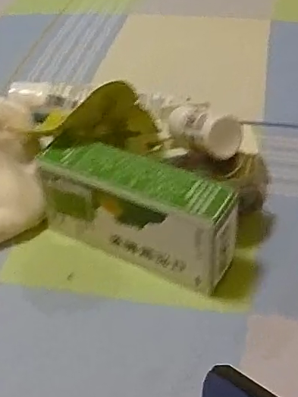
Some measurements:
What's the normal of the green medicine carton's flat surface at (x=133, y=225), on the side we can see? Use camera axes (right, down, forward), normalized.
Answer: (-0.51, 0.59, -0.63)
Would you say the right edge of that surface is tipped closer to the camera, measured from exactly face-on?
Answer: Yes
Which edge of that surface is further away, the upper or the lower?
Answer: The lower edge
